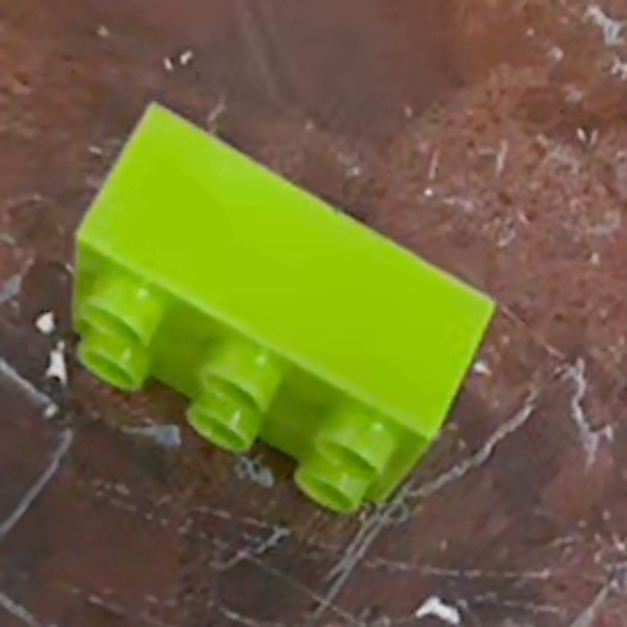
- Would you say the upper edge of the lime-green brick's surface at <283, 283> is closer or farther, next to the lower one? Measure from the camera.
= Farther
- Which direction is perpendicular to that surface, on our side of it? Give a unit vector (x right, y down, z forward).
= [0.15, -0.33, -0.93]
